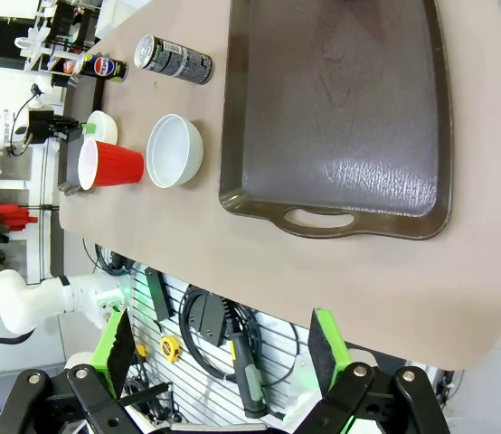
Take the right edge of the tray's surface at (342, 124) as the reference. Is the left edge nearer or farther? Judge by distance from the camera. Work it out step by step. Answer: Normal (right, down, forward): x=-0.65, y=0.01, z=-0.76
Result: farther
